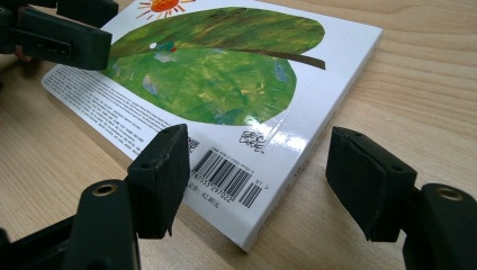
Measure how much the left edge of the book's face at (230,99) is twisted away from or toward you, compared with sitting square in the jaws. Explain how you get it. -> Normal (right, down, forward): [-0.21, -0.48, -0.85]
Line between the fingertips: [1.00, 0.01, 0.01]
Result: Away by 12°
